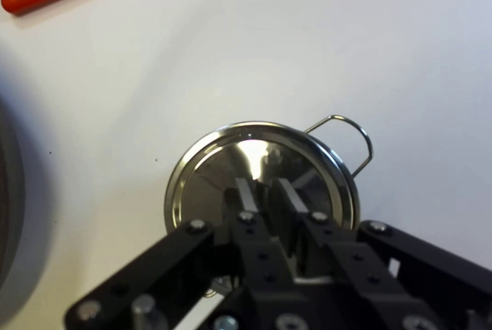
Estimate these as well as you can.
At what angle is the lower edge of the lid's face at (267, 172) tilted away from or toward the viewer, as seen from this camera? 4° away from the viewer.
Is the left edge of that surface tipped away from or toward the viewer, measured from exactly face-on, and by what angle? 0°.
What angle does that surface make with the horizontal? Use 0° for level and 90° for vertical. 2°.
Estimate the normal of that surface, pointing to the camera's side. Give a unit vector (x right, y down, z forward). x=-0.07, y=0.06, z=-1.00
